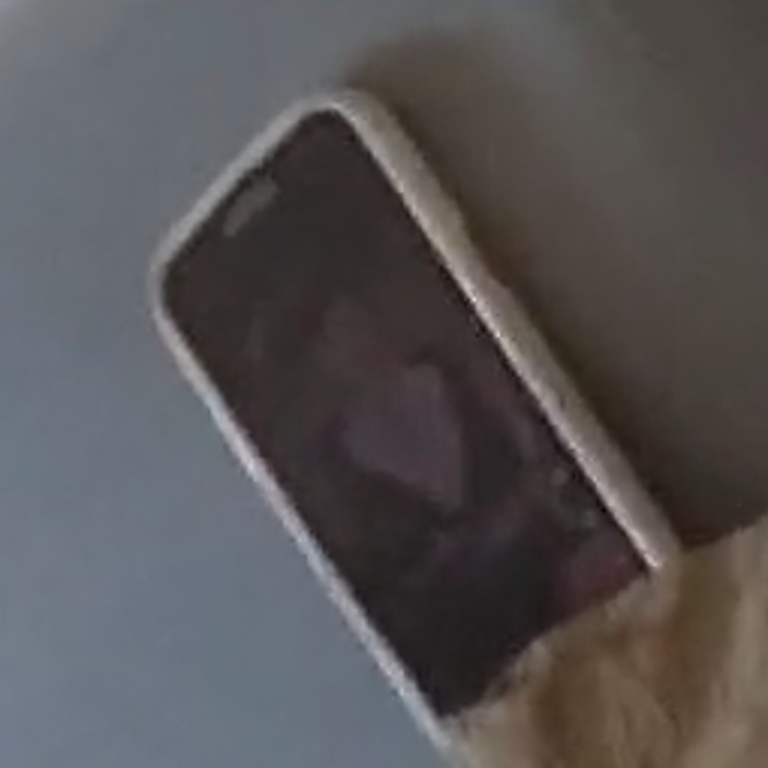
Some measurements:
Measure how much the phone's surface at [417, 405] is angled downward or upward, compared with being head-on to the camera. 14 degrees down.
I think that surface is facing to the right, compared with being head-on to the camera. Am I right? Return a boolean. False
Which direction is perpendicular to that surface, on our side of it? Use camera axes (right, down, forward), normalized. [-0.54, 0.19, -0.82]
